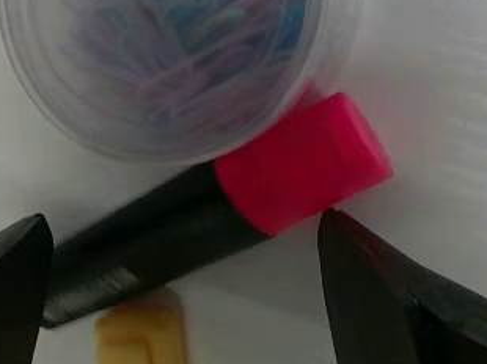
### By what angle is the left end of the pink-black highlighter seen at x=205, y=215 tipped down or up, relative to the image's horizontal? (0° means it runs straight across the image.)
Down by 27°.

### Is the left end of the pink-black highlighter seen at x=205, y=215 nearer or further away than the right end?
Further away.

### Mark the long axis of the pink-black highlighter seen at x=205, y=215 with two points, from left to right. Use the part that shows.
x=31, y=301 and x=373, y=130

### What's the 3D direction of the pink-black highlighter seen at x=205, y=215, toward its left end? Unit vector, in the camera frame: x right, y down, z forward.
x=-0.82, y=0.42, z=0.39

